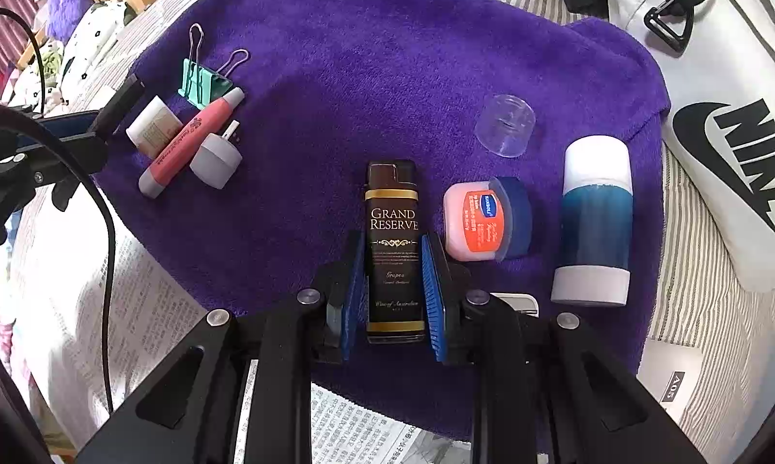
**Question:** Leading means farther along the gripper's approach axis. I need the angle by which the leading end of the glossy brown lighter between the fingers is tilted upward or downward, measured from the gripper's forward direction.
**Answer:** upward by 51°

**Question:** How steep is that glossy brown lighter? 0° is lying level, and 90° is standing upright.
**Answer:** 0°

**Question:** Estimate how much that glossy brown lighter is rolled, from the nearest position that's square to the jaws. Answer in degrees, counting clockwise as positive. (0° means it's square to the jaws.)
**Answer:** -2

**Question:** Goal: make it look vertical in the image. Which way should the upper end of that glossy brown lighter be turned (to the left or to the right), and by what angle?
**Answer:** turn it to the right by 1°

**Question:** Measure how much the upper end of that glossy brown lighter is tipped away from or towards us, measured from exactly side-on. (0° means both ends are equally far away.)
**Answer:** away from us by 8°

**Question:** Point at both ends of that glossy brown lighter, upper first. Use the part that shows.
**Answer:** column 392, row 160 and column 395, row 343

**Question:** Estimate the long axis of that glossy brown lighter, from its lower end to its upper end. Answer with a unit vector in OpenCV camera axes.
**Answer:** [-0.01, -0.98, 0.19]

